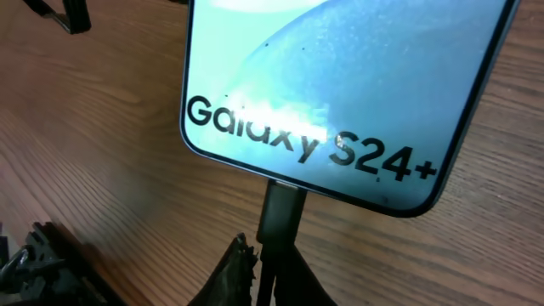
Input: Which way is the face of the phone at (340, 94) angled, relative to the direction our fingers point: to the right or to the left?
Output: To the left
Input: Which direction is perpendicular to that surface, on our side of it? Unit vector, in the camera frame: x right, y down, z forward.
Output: [-0.30, 0.23, -0.93]
